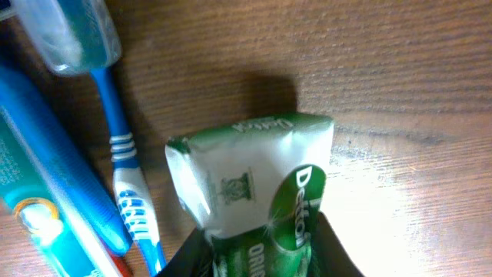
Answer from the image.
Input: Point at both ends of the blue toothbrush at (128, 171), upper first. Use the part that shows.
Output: (103, 68) and (154, 275)
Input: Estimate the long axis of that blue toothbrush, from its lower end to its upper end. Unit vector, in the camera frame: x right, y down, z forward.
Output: [-0.14, -0.97, -0.21]
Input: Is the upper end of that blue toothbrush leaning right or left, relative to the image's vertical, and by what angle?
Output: left by 14 deg
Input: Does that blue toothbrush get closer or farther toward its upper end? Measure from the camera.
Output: closer
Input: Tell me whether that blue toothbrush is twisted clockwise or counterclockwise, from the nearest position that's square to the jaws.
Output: counterclockwise
